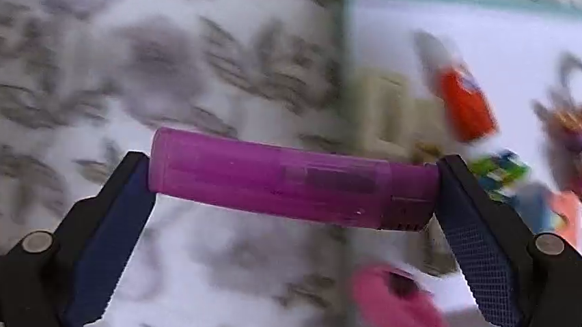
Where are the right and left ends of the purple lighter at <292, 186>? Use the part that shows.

<438, 201> and <148, 159>

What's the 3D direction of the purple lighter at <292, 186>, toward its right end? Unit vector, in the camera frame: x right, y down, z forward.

(0.99, 0.15, 0.04)

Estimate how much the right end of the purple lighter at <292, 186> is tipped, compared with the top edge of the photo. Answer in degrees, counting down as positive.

8

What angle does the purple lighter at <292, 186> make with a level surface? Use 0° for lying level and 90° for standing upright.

3°

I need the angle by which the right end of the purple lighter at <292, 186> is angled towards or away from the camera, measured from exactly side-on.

3° away from the camera

